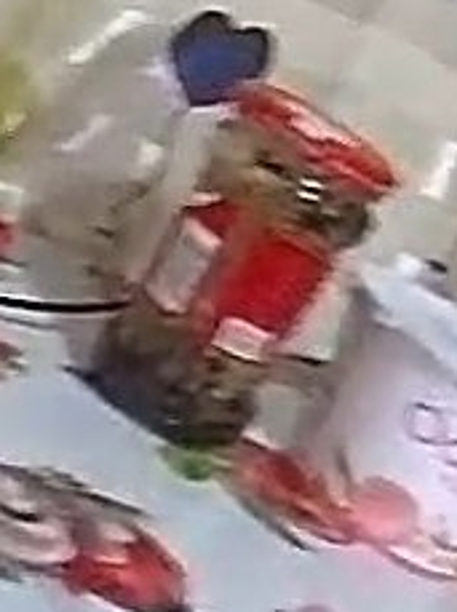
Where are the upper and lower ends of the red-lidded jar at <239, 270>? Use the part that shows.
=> <328, 115> and <147, 426>
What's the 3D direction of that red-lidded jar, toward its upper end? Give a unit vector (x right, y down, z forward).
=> [0.51, -0.82, -0.25]
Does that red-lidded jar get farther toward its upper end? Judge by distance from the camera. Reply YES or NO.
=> NO
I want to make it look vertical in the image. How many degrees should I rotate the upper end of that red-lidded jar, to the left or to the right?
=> turn it left by 30°
